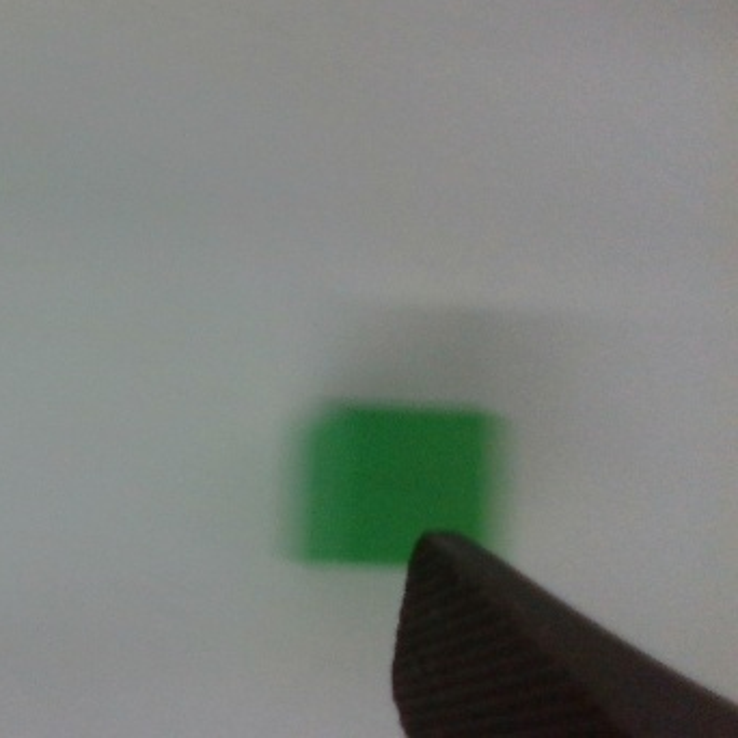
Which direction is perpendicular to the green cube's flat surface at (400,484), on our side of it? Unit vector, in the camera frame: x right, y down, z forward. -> x=0.30, y=-0.18, z=-0.94
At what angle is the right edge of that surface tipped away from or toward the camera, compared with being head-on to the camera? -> Away by 19 degrees.
